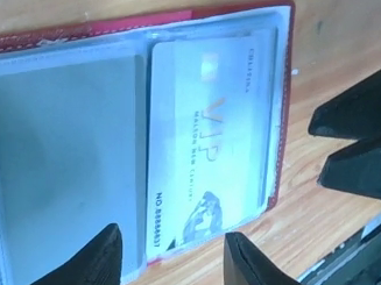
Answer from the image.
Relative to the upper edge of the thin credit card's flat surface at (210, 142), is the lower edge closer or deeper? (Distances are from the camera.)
Deeper.
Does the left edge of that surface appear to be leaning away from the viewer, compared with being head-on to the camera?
No.
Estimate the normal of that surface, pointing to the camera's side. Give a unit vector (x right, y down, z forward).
x=0.66, y=0.30, z=-0.69
